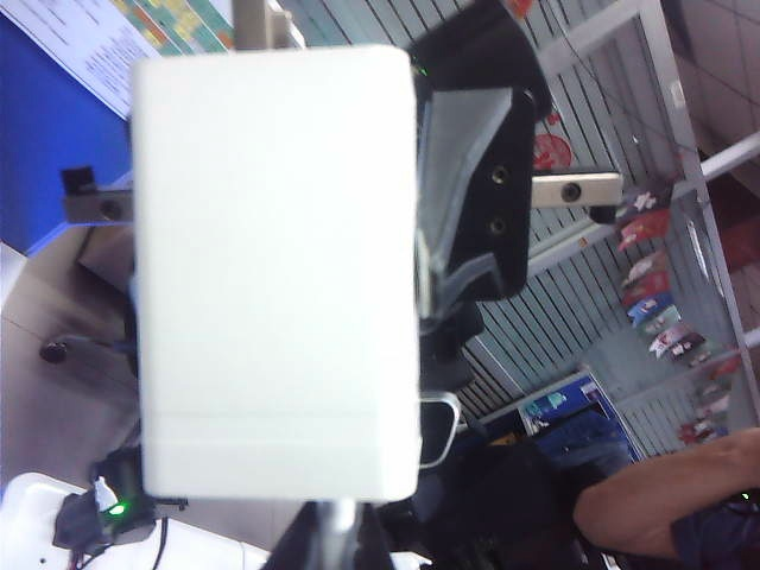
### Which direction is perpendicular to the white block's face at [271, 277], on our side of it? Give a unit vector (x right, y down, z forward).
[-0.05, 0.10, -0.99]

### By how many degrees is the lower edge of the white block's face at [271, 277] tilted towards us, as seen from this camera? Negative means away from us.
-5

